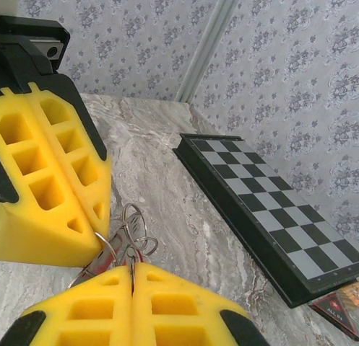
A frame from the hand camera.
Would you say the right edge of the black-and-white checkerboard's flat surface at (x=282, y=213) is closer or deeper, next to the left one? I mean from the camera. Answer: deeper
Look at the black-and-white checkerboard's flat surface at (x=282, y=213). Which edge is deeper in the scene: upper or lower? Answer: upper
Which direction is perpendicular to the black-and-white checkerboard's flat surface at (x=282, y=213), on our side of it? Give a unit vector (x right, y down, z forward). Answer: x=0.39, y=-0.74, z=-0.54
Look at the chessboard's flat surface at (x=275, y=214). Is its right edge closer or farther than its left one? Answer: farther
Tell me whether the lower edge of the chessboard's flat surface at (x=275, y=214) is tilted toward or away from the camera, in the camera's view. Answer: toward
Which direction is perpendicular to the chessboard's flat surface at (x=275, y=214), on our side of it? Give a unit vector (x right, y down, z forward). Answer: x=0.39, y=-0.74, z=-0.54
